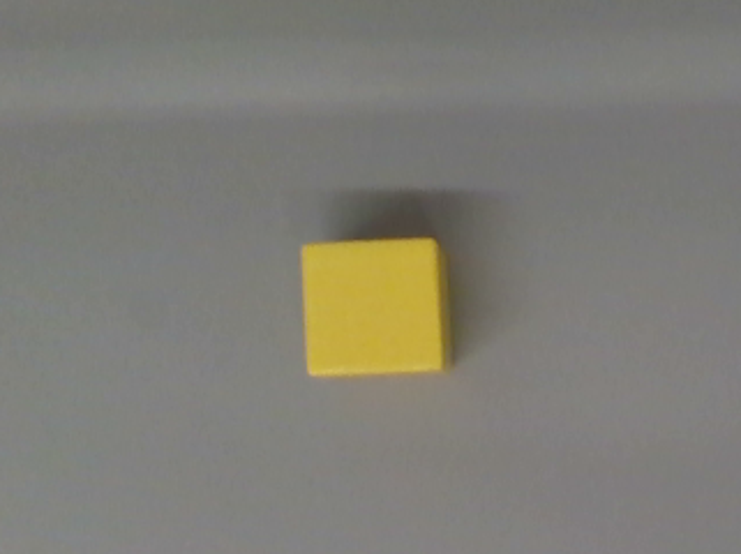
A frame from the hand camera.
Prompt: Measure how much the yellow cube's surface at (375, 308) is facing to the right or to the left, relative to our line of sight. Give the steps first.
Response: Normal (right, down, forward): [-0.13, -0.07, -0.99]
Result: 7° left

